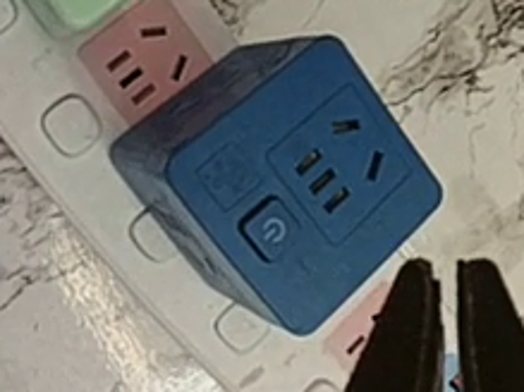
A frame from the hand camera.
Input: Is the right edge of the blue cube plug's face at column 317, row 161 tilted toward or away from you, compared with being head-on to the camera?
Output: Away.
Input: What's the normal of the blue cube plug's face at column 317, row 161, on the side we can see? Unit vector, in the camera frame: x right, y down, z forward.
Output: [0.39, 0.10, -0.91]
